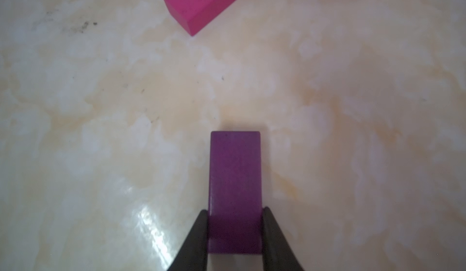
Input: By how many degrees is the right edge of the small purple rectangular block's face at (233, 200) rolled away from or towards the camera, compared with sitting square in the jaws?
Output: 0 deg
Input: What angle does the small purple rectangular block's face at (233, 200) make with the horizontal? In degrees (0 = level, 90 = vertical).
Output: 2 deg
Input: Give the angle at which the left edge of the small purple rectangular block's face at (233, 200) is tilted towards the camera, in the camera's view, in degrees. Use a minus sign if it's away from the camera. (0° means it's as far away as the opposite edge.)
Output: 1
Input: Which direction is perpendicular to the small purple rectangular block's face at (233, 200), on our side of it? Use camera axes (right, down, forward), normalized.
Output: (0.01, -0.15, -0.99)
